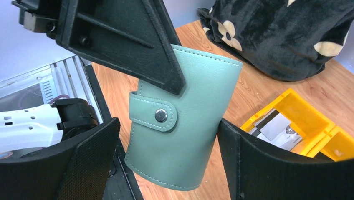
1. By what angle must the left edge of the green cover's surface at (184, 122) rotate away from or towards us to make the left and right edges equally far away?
Turn it towards us by 1°.
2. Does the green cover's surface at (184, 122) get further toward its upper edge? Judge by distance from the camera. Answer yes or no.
No.
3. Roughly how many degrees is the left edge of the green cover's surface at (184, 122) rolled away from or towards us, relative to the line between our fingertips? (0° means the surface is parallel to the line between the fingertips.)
Away by 3°.
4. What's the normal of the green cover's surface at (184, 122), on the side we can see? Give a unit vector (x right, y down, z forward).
(-0.05, 0.20, -0.98)
